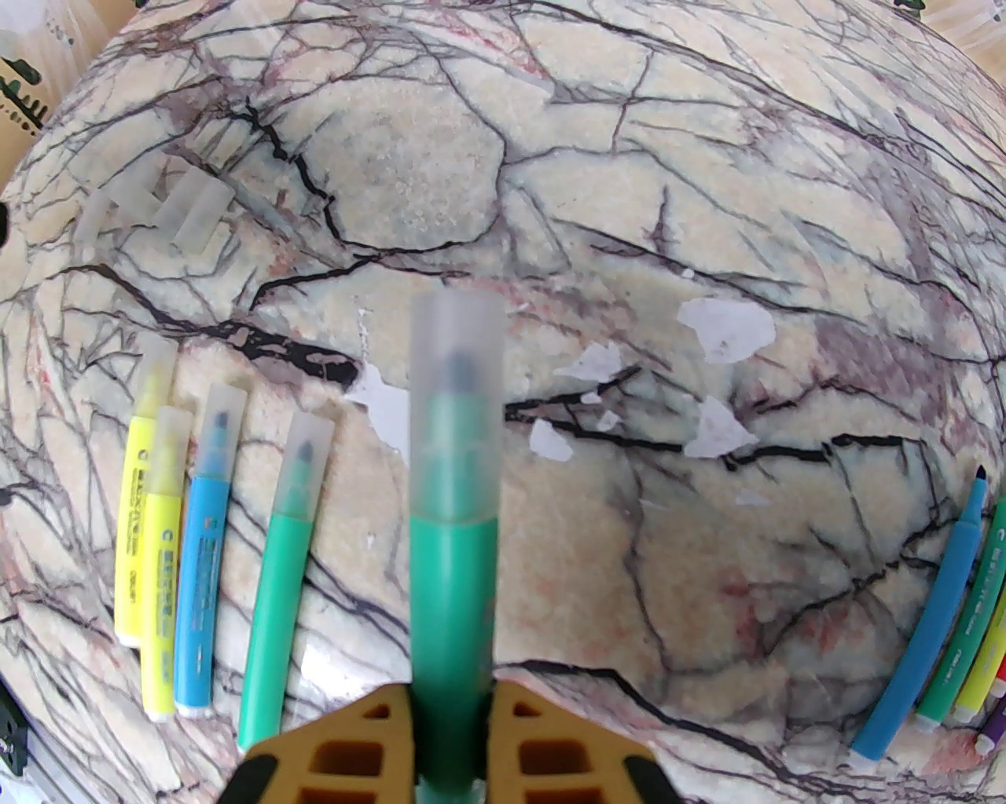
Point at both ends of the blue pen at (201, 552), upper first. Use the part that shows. (229, 385) and (190, 717)
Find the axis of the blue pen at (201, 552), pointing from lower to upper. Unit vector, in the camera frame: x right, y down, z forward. [0.11, -0.96, 0.25]
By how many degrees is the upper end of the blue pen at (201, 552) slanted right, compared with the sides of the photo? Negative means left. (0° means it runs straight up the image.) 7
